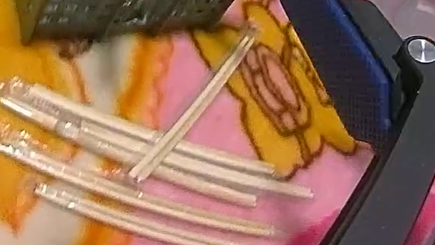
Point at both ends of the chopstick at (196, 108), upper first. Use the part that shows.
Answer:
(255, 31) and (132, 179)
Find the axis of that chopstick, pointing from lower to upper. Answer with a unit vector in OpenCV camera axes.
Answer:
x=0.41, y=-0.60, z=0.69
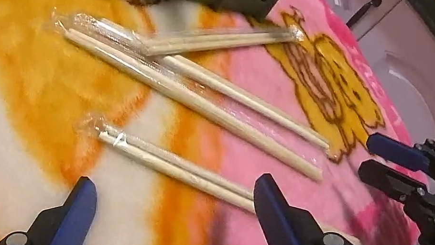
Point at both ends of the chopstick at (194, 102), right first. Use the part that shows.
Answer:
(322, 177) and (63, 29)
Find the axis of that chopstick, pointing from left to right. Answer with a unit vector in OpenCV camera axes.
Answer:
x=0.82, y=0.47, z=0.32
